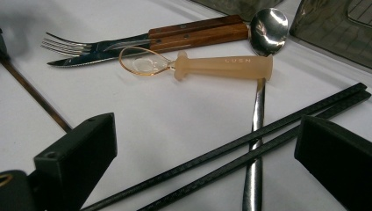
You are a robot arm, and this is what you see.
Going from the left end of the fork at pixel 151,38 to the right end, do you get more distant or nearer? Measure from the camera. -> Nearer.
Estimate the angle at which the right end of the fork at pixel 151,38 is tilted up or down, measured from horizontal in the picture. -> 8° up.
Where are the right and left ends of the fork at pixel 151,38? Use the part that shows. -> 246,25 and 44,54
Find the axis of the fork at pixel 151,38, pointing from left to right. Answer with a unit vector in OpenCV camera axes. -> (0.99, -0.10, -0.11)
